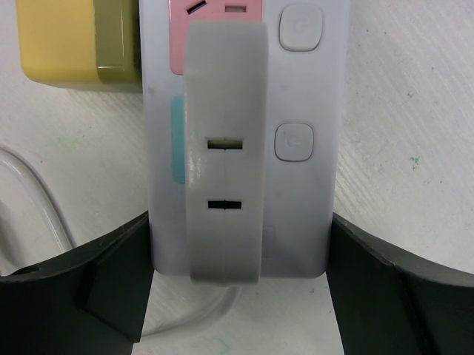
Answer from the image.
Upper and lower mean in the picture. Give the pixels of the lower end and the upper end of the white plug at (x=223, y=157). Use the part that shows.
(x=225, y=284) and (x=222, y=21)
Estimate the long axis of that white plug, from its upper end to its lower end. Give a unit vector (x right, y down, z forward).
[0.00, 0.98, 0.19]
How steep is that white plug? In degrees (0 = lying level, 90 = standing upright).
3 deg
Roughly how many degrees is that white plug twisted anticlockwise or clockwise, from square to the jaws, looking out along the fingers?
0 deg
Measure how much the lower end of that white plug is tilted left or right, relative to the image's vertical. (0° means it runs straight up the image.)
right by 1 deg
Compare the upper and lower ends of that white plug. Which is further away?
lower
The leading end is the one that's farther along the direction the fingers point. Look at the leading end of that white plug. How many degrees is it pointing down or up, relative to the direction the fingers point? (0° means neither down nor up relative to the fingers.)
up by 52 deg
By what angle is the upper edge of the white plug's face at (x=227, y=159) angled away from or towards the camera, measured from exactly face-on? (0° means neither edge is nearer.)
towards by 8 deg
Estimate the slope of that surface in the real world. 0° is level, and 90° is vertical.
3 deg
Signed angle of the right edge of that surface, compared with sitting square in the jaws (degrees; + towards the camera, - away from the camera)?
-2
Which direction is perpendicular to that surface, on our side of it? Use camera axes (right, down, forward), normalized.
[0.02, 0.19, -0.98]
